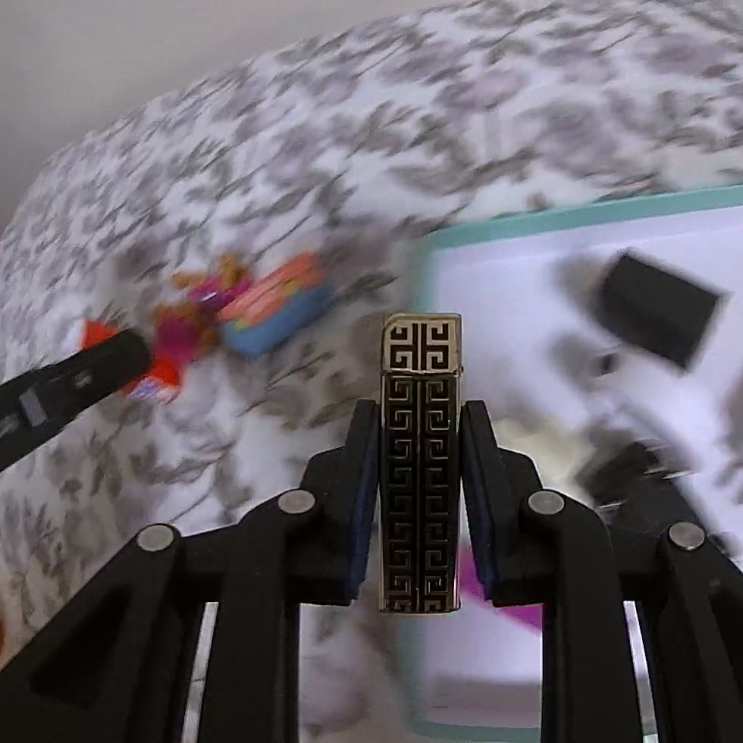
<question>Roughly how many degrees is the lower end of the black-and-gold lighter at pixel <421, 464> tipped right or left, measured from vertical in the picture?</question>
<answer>1 degree left</answer>
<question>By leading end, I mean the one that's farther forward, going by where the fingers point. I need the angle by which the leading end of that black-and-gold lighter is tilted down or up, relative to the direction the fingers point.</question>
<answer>60 degrees up</answer>
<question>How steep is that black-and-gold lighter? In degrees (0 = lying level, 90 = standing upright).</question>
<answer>14 degrees</answer>
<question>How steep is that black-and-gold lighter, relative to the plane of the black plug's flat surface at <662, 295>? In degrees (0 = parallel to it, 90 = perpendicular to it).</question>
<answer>16 degrees</answer>
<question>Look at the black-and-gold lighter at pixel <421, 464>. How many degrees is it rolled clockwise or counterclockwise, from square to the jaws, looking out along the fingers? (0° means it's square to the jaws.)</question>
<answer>1 degree clockwise</answer>
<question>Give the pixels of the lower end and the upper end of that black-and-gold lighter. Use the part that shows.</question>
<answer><419, 614> and <422, 312></answer>
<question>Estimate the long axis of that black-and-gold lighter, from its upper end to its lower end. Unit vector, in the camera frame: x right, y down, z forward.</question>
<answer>(-0.03, 1.00, -0.08)</answer>
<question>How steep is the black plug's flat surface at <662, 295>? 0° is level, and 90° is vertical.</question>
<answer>5 degrees</answer>
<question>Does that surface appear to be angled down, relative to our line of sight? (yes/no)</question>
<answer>no</answer>
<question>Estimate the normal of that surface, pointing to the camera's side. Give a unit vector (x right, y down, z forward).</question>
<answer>(-0.46, -0.36, -0.81)</answer>
